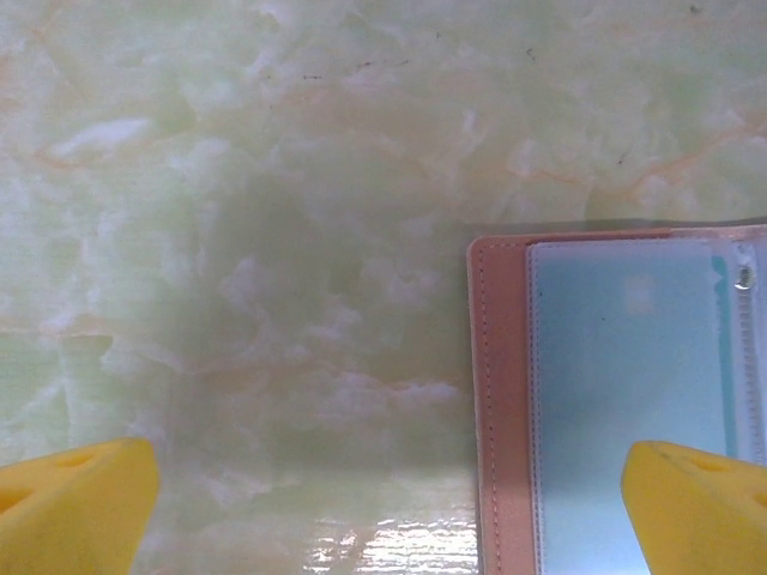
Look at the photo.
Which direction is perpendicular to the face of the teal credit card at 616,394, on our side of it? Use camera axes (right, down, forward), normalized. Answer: (-0.03, -0.02, -1.00)
